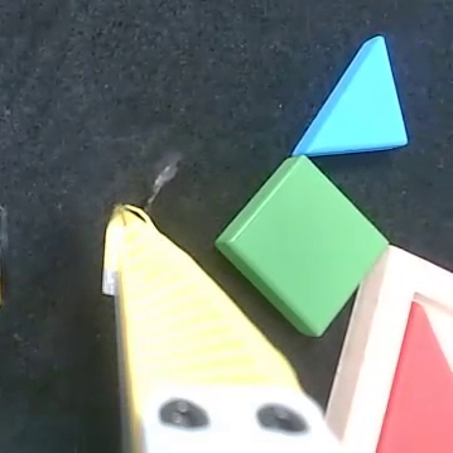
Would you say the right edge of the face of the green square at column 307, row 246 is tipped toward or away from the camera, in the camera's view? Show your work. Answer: Normal (right, down, forward): x=0.44, y=-0.05, z=-0.89
Result: away from the camera
